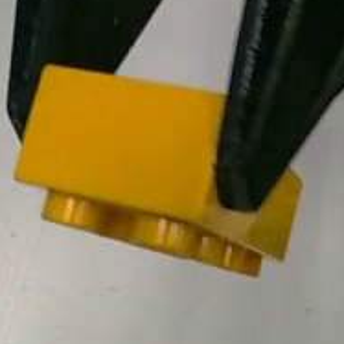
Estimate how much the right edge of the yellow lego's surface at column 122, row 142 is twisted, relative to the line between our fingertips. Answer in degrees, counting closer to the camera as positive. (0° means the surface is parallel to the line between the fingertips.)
15
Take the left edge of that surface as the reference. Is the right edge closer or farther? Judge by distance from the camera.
closer
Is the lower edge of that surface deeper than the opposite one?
no
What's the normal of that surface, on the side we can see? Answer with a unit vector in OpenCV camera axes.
(-0.30, -0.14, -0.94)
